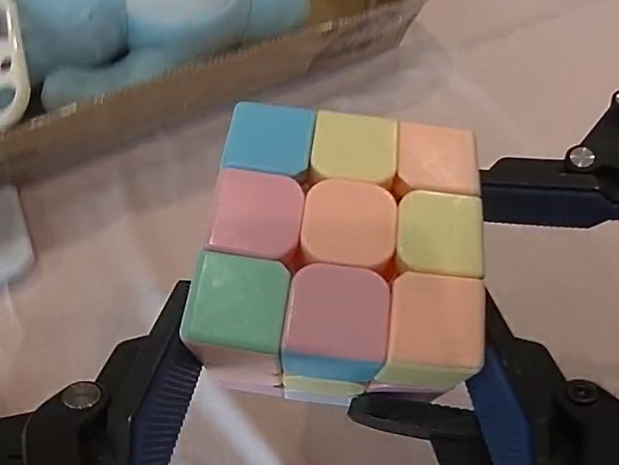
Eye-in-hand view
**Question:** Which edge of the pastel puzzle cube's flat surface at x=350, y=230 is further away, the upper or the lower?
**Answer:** the upper edge

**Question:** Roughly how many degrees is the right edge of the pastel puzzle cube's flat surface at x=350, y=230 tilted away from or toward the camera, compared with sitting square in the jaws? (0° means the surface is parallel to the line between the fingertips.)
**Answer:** 0°

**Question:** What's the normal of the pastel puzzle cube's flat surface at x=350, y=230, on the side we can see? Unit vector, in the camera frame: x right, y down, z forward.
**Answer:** [-0.01, -0.41, -0.91]

